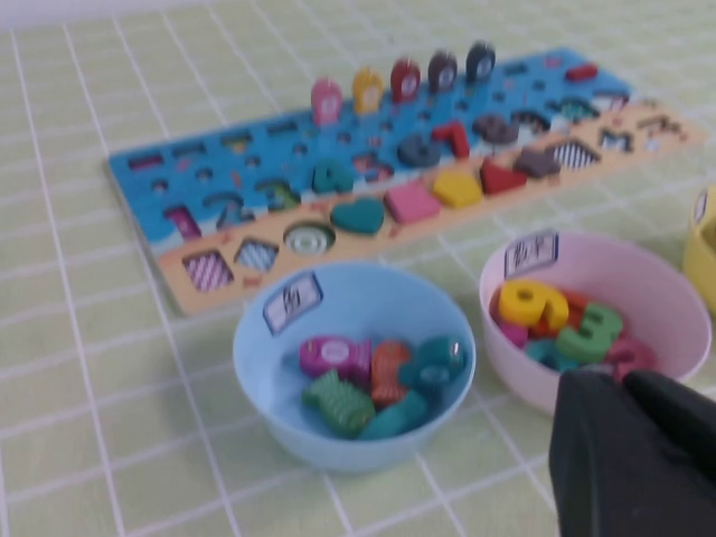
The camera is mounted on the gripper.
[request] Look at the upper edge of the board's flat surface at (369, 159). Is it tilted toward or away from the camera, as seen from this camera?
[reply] Away
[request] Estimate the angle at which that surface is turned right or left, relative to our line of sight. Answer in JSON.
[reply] {"direction": "right", "degrees": 6}
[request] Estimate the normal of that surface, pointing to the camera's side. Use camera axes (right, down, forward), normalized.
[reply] (0.05, -0.72, -0.69)
